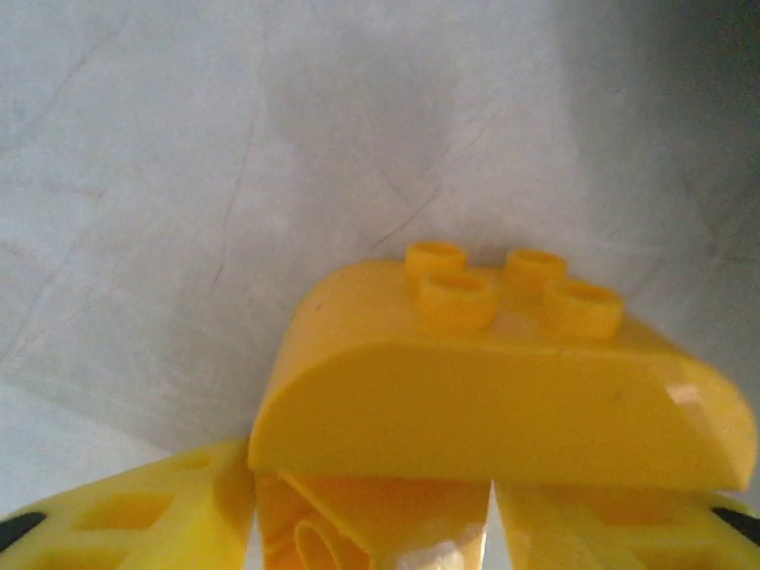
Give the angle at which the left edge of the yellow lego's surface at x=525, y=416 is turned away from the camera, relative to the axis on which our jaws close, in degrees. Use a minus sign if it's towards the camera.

2

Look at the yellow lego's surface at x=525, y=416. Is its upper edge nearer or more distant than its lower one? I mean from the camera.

nearer

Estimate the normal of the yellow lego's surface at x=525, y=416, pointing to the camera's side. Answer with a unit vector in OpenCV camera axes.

x=-0.02, y=0.28, z=-0.96

